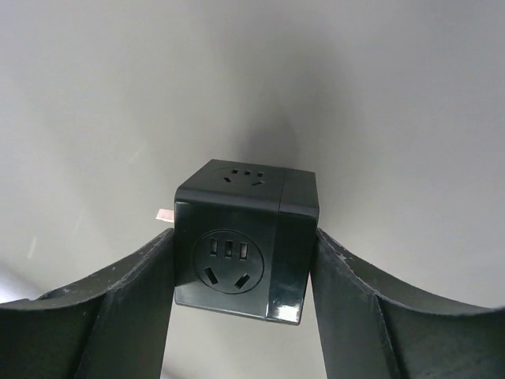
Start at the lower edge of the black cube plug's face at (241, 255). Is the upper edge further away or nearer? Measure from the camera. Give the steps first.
Normal (right, down, forward): [-0.16, 0.25, -0.96]
Result: Nearer
